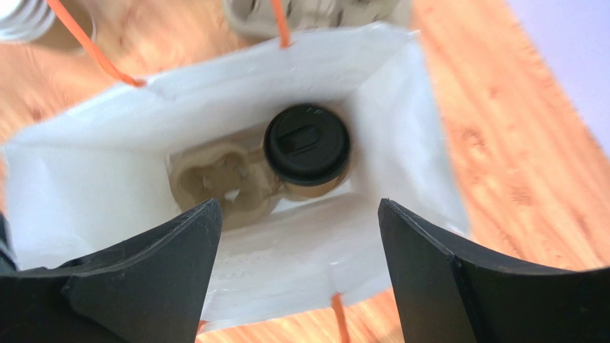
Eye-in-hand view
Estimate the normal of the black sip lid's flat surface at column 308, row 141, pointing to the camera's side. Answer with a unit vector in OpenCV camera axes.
[-0.04, -0.09, -0.99]
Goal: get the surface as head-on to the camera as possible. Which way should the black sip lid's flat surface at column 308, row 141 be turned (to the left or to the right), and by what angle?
Turn it right by 2 deg.
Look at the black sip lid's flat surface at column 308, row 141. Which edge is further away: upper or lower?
Upper.
